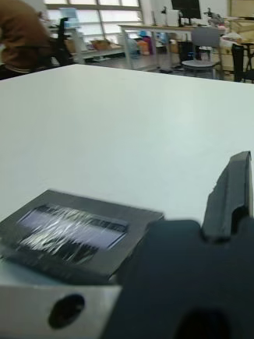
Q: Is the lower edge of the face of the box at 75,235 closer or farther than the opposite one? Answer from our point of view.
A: Closer
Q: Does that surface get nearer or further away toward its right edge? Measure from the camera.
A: Nearer
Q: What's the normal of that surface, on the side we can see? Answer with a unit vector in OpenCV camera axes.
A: [-0.27, -0.80, -0.54]
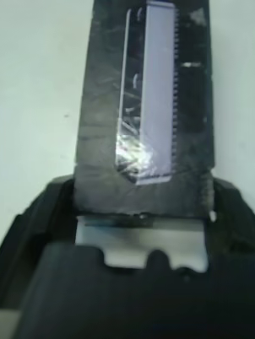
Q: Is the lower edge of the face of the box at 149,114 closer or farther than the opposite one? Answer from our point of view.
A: Closer
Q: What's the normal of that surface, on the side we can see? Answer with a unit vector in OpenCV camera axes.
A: [-0.09, -0.35, -0.93]
